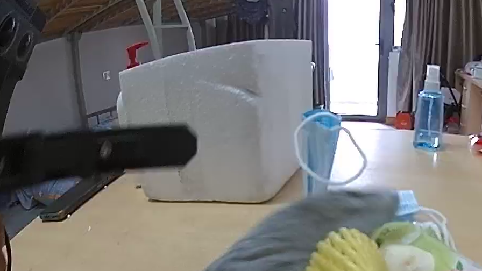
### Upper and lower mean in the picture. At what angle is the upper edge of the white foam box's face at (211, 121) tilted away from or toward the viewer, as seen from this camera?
17 degrees toward

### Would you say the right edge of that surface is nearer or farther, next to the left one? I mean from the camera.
nearer

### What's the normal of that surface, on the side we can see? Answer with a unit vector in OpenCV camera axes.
(-0.44, 0.28, -0.85)

